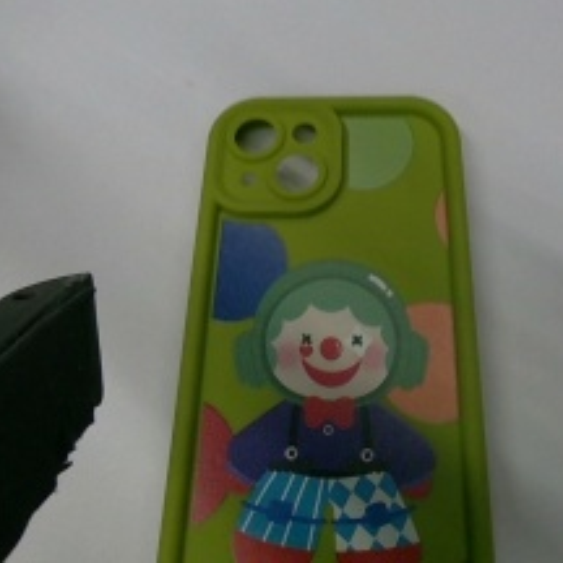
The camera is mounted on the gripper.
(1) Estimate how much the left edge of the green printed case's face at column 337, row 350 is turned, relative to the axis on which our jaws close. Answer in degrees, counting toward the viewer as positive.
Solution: -5
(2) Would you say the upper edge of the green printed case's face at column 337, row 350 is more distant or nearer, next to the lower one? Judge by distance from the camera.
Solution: More distant
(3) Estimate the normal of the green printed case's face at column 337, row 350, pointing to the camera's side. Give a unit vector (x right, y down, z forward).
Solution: (-0.14, -0.34, -0.93)
